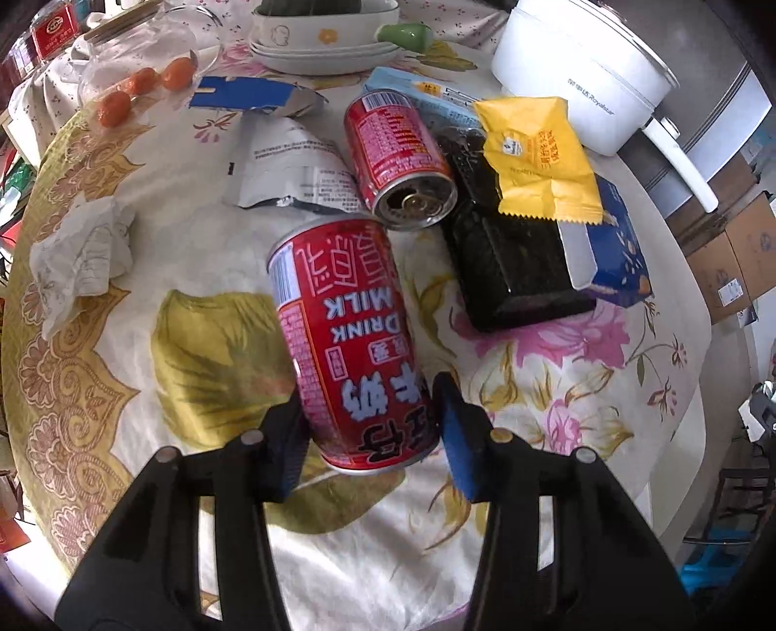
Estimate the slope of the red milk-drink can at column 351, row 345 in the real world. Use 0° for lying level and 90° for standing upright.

15°.

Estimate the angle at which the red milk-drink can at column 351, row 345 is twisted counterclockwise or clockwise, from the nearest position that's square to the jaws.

14° counterclockwise.

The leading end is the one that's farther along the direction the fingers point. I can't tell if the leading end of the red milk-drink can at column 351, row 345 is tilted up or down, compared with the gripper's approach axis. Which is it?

Up.

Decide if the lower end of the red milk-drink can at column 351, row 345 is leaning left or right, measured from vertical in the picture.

Right.

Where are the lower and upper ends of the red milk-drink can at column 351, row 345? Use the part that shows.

column 383, row 471 and column 322, row 217

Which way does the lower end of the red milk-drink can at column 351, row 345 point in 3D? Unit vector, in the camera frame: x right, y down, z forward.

(0.23, 0.97, 0.00)

